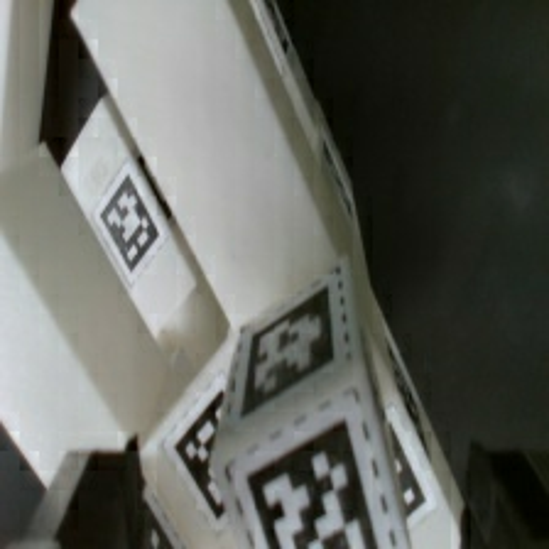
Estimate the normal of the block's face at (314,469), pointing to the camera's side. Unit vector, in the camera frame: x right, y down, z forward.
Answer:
[-0.08, 0.37, -0.92]
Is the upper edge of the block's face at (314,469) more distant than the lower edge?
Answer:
no
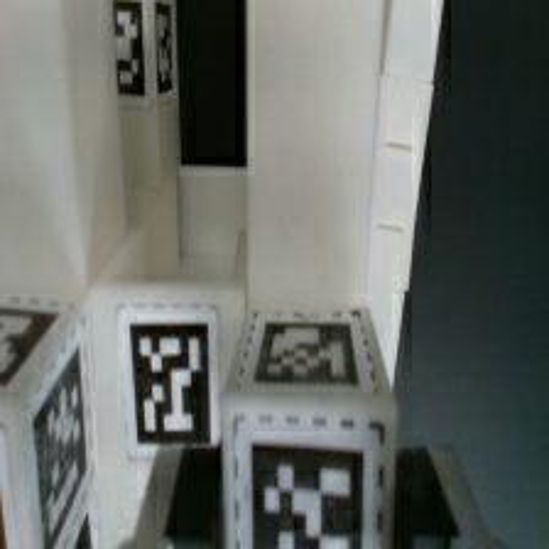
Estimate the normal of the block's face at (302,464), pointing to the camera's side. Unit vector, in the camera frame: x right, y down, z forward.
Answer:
[-0.05, 0.20, -0.98]
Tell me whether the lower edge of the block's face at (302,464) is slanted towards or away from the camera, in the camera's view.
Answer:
away
